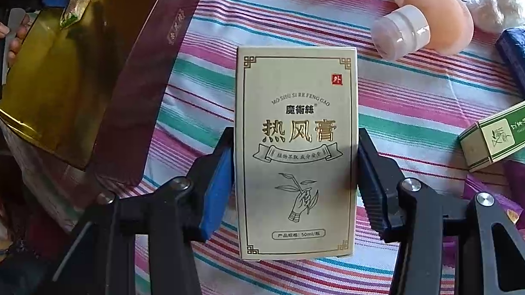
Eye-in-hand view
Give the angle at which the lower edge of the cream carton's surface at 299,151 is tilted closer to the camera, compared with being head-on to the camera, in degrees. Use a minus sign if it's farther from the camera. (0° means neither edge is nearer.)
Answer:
-4
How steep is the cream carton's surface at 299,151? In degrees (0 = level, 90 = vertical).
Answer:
17 degrees
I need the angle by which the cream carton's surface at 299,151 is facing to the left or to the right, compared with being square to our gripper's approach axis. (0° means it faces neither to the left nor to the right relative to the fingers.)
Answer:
right by 1 degree
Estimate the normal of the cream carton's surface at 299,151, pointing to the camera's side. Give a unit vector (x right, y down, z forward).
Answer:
(-0.11, 0.05, -0.99)
